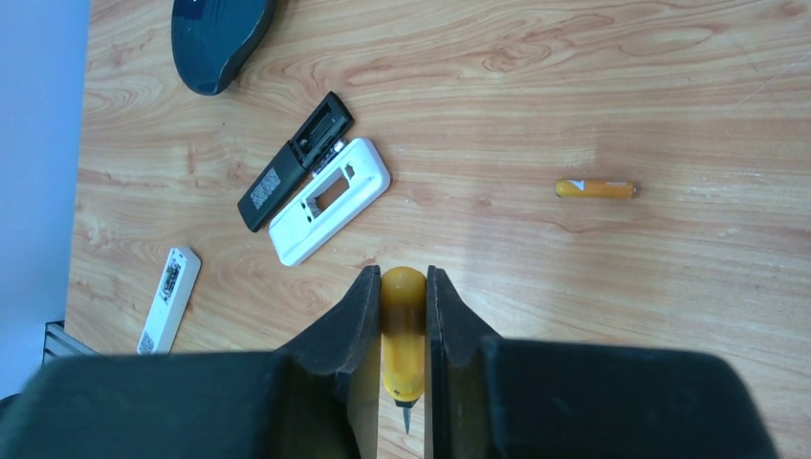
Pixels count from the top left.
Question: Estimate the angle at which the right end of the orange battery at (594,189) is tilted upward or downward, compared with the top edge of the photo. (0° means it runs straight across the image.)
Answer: 2° downward.

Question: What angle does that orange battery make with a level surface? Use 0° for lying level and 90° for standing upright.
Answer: 3°.

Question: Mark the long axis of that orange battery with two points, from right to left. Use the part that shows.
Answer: (636,190) and (554,187)

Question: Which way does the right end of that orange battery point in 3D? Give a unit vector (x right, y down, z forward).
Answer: [0.87, 0.09, -0.48]

